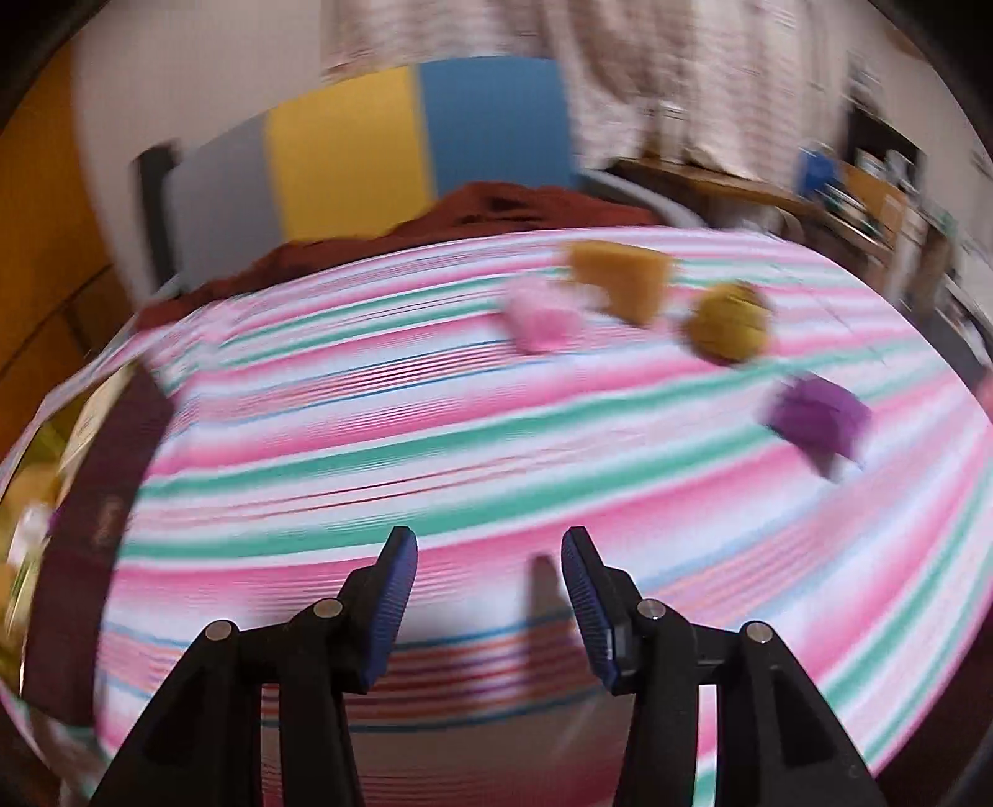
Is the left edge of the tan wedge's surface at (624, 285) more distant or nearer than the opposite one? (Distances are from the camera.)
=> more distant
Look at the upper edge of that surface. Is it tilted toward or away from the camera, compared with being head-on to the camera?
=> toward
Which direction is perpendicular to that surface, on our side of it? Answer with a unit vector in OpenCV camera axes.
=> [-0.52, 0.52, -0.68]
